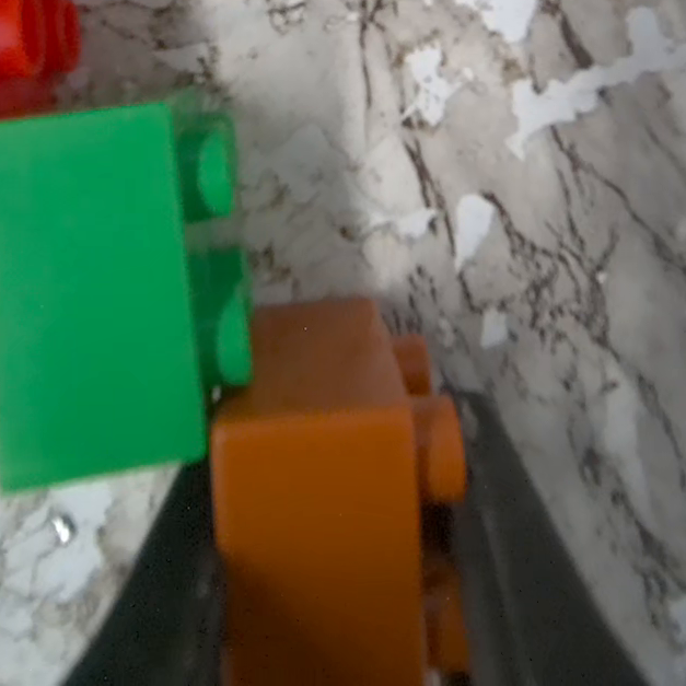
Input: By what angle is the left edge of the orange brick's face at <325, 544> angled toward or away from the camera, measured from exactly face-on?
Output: toward by 5 degrees
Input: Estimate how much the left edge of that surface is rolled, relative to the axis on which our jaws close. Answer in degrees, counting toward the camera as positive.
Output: 5
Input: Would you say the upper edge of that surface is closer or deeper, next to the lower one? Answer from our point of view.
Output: closer
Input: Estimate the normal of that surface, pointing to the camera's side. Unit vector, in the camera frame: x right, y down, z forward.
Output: [0.10, 0.38, -0.92]
